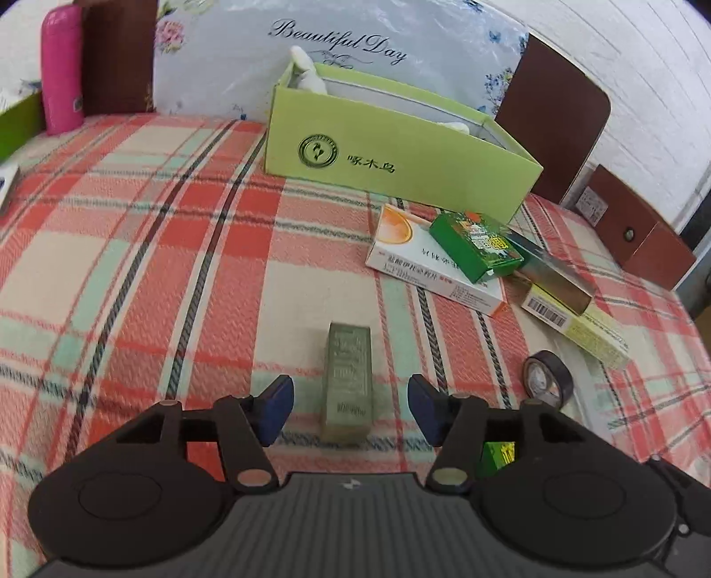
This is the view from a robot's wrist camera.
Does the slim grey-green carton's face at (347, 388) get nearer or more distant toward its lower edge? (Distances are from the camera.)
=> nearer
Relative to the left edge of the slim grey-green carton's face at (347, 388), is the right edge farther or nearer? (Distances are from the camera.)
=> farther
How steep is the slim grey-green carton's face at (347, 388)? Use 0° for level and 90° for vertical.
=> 6°
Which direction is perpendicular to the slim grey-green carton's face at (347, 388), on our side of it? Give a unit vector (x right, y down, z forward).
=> [0.16, -0.66, -0.73]
